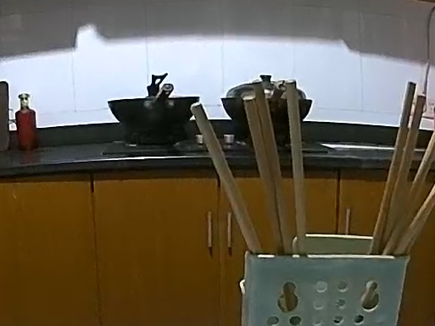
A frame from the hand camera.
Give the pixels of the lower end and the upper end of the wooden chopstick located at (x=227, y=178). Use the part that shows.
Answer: (x=257, y=254) and (x=195, y=103)
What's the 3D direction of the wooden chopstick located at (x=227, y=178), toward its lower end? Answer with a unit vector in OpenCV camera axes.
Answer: x=0.35, y=0.85, z=0.39
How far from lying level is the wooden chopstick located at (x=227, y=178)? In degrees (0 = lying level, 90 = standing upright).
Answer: 61 degrees
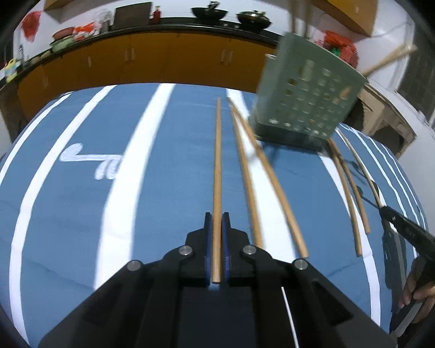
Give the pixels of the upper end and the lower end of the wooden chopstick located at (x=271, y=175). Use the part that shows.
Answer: (x=227, y=97) and (x=305, y=257)
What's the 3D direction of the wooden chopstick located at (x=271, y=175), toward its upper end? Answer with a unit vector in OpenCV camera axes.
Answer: x=-0.20, y=-0.76, z=0.61
